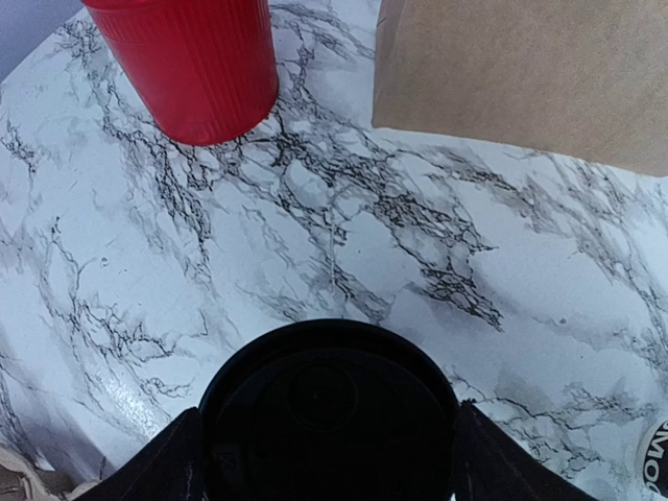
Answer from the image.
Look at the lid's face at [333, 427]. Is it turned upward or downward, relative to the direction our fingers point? up
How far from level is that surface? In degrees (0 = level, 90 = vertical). 2 deg
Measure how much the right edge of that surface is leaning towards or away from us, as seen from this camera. away by 2 deg
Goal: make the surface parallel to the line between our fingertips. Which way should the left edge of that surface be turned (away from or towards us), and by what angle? turn it away from us by 1 deg
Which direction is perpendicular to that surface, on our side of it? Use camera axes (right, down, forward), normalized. (0.03, -0.29, -0.96)
